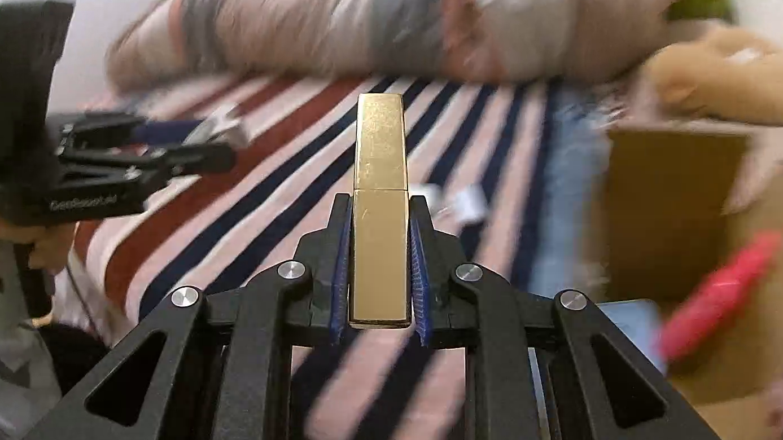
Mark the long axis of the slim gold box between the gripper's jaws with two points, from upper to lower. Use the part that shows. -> (381, 93) and (379, 328)
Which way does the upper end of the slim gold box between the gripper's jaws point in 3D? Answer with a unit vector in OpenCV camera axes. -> [-0.01, -0.95, 0.32]
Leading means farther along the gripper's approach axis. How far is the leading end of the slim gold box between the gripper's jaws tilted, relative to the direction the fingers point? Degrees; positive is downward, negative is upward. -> -39
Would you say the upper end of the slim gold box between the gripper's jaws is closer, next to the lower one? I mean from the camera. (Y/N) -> N
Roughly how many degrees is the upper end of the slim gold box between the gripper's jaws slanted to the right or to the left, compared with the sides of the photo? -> 0°
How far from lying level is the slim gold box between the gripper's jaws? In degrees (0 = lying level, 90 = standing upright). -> 26°
